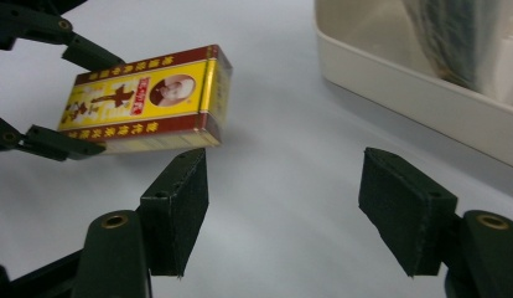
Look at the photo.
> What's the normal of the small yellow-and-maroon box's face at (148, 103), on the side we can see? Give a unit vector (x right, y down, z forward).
(-0.33, -0.35, -0.88)
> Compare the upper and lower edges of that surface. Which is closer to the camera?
The lower edge.
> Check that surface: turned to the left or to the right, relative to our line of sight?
To the left.
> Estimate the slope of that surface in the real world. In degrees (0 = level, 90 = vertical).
15°.
